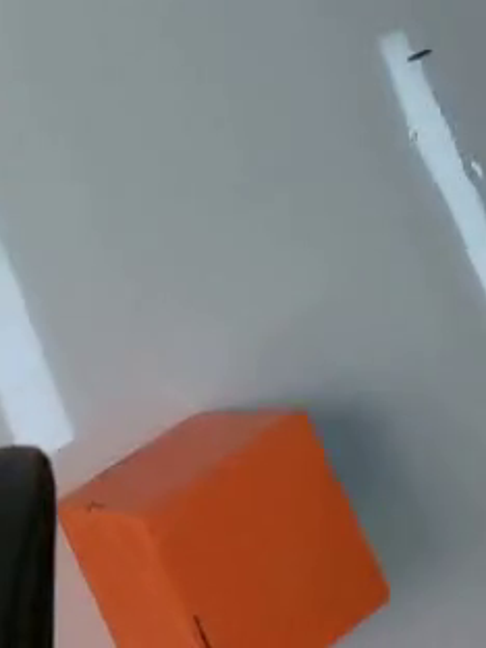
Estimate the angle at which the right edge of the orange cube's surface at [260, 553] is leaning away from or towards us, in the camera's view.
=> 33 deg away from us
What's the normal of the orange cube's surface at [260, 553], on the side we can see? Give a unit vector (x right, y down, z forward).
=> x=0.54, y=-0.16, z=-0.83
